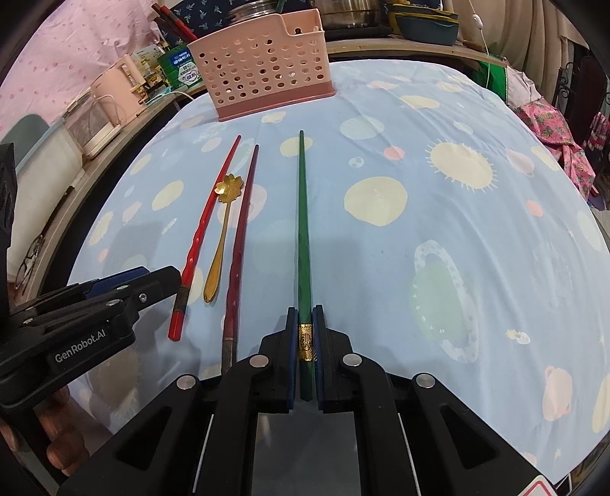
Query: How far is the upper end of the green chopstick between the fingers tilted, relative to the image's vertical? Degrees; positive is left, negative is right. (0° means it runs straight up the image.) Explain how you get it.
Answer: Ends: upper (301, 130); lower (307, 401)
Result: 1
